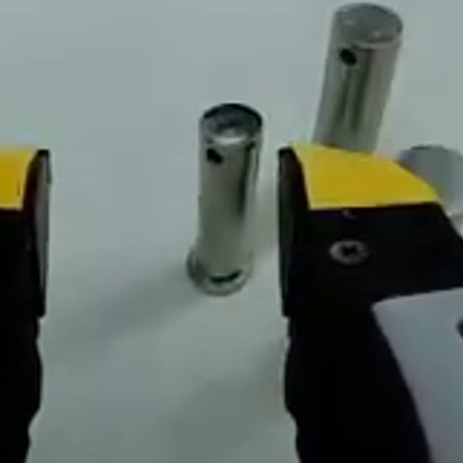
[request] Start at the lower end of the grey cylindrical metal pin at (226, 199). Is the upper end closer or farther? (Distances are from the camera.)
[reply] closer
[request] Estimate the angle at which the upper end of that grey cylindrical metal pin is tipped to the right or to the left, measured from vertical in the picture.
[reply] to the right by 4 degrees
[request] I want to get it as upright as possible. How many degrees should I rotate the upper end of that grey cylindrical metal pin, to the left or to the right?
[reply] turn it to the right by 2 degrees
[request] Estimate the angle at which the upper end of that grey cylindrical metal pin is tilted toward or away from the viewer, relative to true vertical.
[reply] away from the viewer by 1 degree
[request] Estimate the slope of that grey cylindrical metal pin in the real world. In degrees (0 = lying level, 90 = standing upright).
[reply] 88 degrees
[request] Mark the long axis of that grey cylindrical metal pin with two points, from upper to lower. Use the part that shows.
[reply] (232, 104) and (219, 292)
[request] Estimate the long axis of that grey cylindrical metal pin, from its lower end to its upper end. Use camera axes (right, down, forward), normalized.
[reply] x=0.04, y=-0.57, z=-0.82
